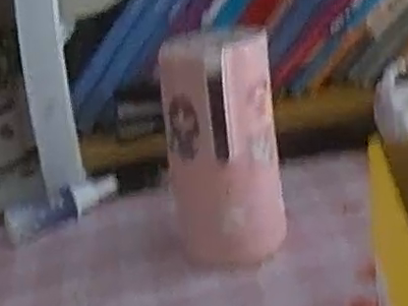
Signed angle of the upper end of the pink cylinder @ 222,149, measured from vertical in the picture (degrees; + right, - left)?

-7

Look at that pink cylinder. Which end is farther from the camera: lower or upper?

The lower end.

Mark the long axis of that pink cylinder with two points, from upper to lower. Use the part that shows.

211,30 and 239,267

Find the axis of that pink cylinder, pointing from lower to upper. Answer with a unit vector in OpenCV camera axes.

[-0.15, -0.93, -0.33]

